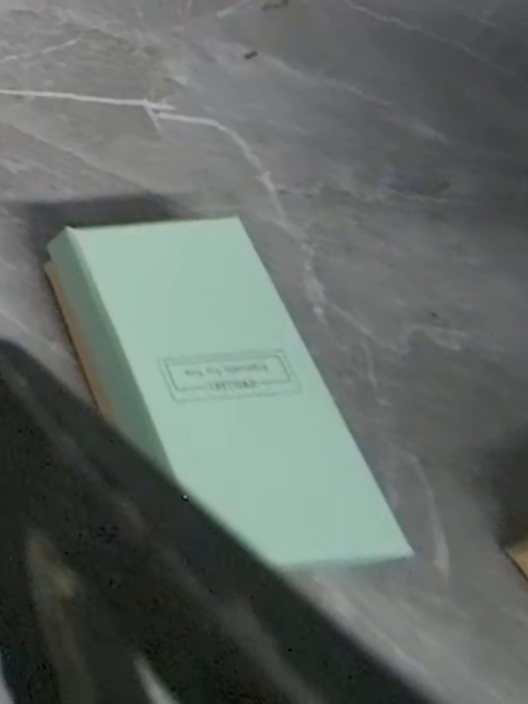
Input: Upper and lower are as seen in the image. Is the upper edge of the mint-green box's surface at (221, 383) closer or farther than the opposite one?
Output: farther
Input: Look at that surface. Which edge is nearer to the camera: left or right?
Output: left
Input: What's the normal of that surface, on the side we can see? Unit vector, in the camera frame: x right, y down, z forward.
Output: x=0.49, y=-0.28, z=-0.83
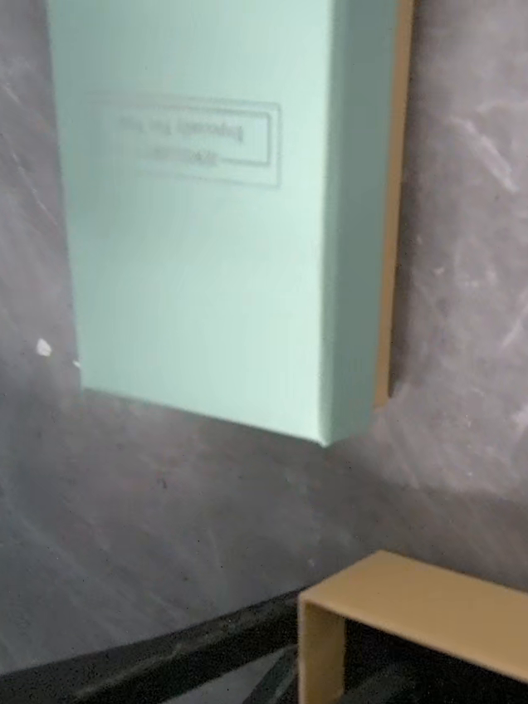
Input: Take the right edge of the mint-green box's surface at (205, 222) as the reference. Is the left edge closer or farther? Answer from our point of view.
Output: farther
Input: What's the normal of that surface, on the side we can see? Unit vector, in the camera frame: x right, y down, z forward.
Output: x=-0.59, y=0.08, z=-0.80
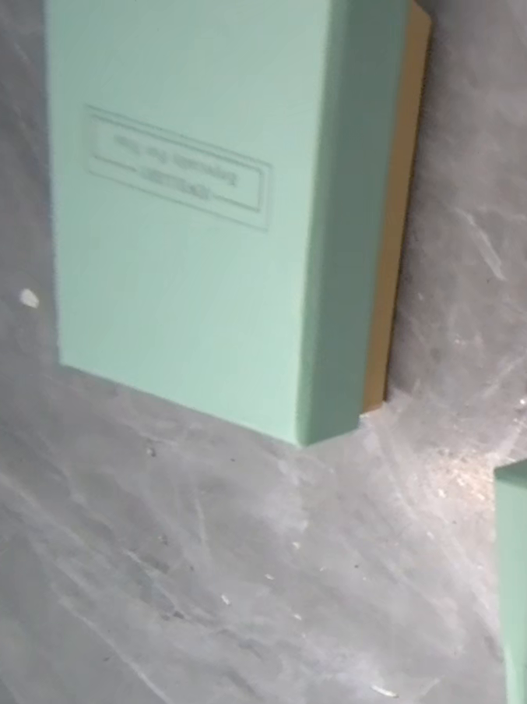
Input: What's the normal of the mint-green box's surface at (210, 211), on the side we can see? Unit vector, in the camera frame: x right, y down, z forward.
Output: x=-0.68, y=0.11, z=-0.73
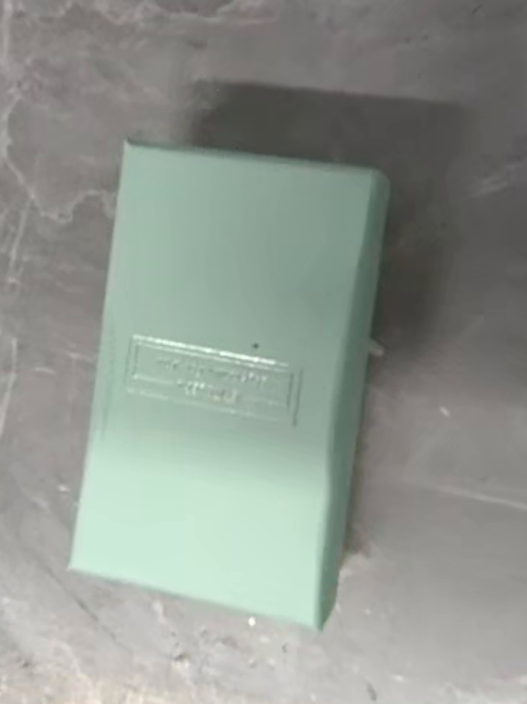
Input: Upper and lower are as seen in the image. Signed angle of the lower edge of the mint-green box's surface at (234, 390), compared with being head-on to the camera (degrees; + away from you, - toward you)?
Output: 2
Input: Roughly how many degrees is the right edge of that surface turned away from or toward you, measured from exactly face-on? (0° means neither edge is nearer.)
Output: toward by 14 degrees
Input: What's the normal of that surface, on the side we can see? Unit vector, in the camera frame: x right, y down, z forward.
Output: x=-0.21, y=0.00, z=-0.98
